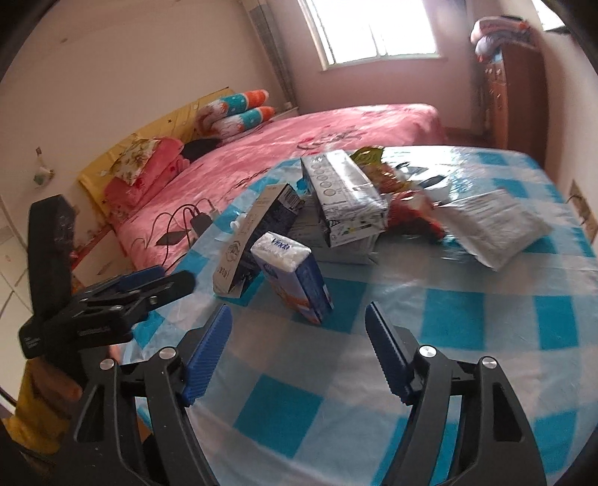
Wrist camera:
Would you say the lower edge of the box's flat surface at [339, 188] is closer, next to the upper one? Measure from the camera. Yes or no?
Yes.
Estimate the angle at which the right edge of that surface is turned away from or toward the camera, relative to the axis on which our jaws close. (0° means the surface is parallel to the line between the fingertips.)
Toward by 8°.
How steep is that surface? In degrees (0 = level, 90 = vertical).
12°.
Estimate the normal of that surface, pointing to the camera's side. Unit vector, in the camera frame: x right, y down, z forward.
[-0.13, -0.69, -0.71]
